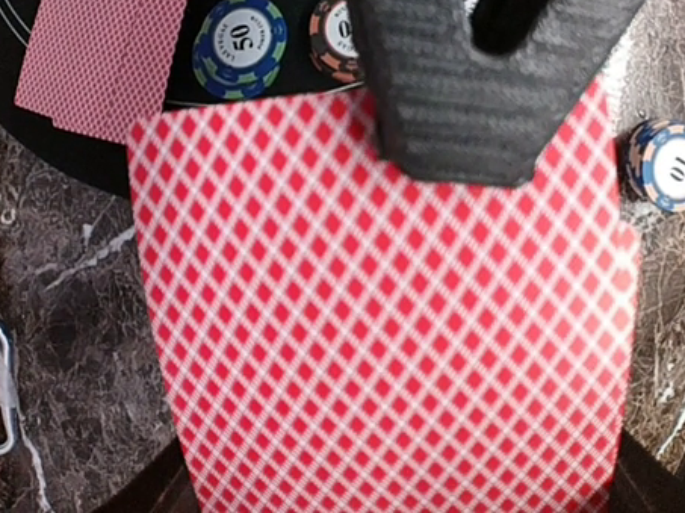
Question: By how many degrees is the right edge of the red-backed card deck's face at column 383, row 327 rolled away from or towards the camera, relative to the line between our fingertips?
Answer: 2° towards the camera

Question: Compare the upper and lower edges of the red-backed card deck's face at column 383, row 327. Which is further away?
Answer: The lower edge

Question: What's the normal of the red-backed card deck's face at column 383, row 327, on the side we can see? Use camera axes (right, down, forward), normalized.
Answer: x=-0.14, y=0.24, z=-0.96

